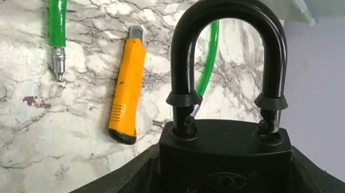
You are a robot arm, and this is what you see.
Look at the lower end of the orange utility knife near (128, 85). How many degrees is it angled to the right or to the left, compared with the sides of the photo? 9° left
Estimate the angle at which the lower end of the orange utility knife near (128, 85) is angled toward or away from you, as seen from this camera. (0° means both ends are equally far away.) 7° toward
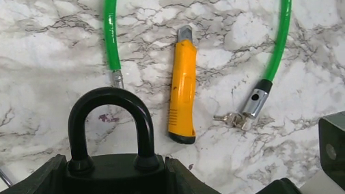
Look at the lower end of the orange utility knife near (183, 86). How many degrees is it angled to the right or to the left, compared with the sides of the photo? 4° left
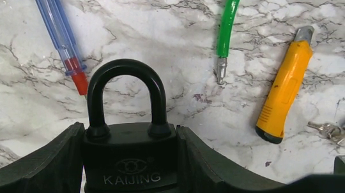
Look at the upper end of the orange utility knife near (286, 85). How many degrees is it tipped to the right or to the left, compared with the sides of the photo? 22° right
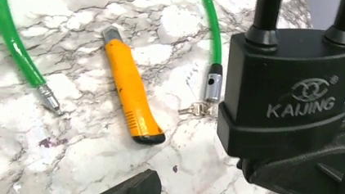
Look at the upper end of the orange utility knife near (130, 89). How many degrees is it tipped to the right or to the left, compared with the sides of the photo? 18° left
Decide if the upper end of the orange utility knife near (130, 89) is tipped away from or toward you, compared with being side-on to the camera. away
